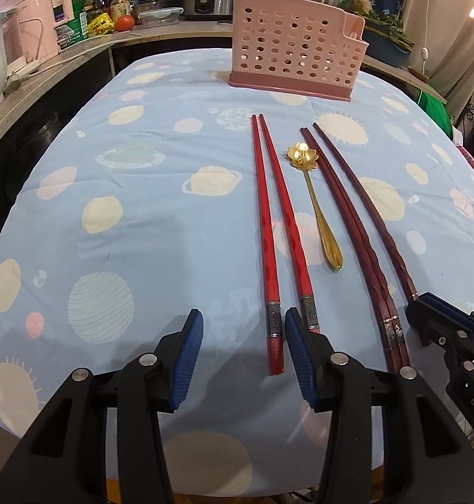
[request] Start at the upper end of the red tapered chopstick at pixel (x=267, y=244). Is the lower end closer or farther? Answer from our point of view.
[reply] Closer.
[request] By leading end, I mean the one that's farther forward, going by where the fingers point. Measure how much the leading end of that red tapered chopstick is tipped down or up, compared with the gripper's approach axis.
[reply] 46 degrees up.
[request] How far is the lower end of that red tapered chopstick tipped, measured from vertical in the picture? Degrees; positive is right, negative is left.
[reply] 5
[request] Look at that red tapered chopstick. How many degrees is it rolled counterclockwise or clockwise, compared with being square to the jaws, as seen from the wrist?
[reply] 2 degrees counterclockwise.
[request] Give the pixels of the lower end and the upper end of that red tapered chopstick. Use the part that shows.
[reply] (x=277, y=374) and (x=253, y=115)
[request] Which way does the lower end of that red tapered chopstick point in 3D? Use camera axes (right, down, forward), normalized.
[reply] x=0.02, y=0.88, z=-0.48
